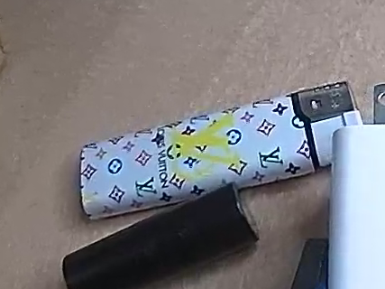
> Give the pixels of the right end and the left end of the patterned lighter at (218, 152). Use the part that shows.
(360, 115) and (77, 189)
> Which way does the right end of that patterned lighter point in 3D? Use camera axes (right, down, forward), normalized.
x=0.93, y=-0.25, z=-0.26
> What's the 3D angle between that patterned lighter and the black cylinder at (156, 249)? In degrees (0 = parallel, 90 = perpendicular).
11 degrees
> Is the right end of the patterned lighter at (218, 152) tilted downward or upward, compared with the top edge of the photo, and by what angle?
15 degrees upward
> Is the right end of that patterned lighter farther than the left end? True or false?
false
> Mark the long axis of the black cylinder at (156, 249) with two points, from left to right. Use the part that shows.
(66, 286) and (246, 210)
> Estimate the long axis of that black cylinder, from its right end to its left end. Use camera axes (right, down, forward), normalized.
x=-0.91, y=0.39, z=0.14
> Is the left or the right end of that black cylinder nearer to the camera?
the right end
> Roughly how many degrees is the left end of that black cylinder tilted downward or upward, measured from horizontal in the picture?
23 degrees downward
